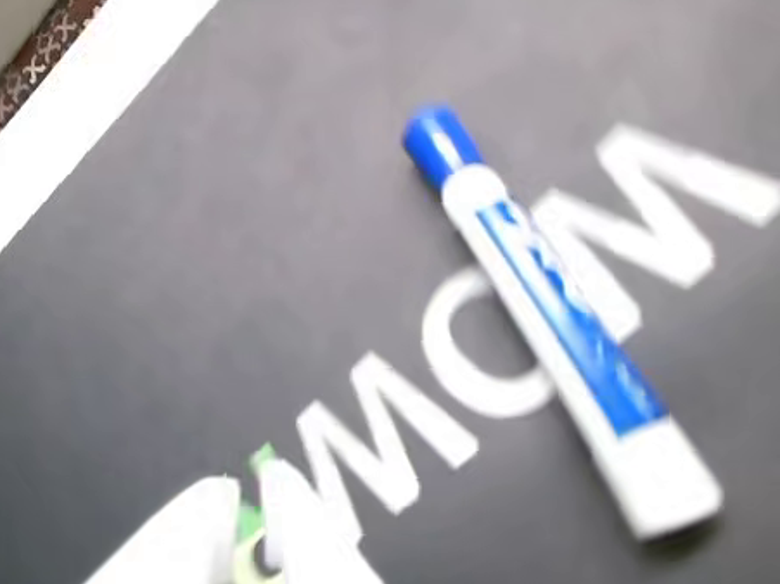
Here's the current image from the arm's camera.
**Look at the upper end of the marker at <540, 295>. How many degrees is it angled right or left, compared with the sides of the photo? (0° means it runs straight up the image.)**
left by 33 deg

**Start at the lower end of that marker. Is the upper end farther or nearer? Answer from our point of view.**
farther

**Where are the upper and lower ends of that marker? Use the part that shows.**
<418, 113> and <689, 526>

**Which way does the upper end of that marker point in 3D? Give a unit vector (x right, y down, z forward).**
[-0.38, -0.83, 0.42]

